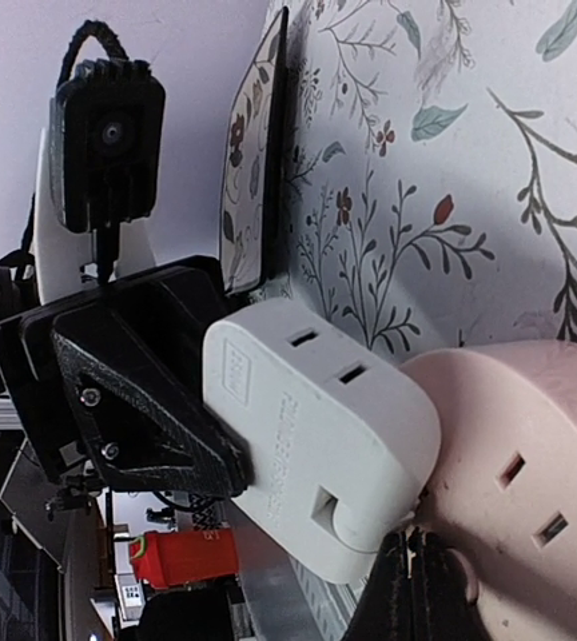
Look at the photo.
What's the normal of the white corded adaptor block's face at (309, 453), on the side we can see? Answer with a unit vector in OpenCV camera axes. [-0.70, 0.28, -0.65]
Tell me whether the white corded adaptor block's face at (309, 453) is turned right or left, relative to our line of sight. Left
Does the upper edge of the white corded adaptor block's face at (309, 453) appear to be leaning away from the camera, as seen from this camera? No
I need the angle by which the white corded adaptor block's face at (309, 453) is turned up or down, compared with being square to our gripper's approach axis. Up by 7°
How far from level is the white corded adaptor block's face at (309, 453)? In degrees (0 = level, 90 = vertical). 31°
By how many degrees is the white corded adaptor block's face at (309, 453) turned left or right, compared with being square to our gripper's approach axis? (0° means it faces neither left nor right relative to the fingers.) Left by 31°
